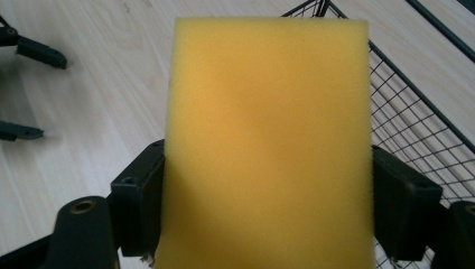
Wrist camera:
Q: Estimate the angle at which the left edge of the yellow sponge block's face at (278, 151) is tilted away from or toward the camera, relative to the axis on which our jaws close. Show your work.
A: Normal (right, down, forward): x=-0.02, y=-0.05, z=-1.00
Line between the fingertips: x=1.00, y=0.01, z=0.01
Result: Away by 2°
